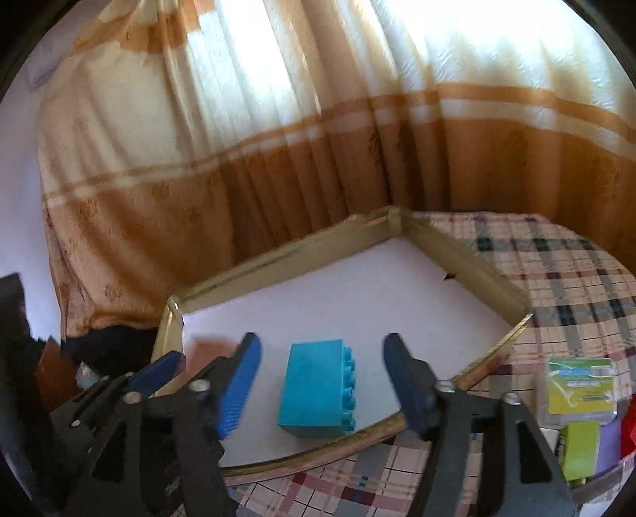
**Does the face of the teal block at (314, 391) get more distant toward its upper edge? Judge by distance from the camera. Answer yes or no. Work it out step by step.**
Normal (right, down, forward): x=-0.25, y=-0.80, z=-0.54
Result: Yes

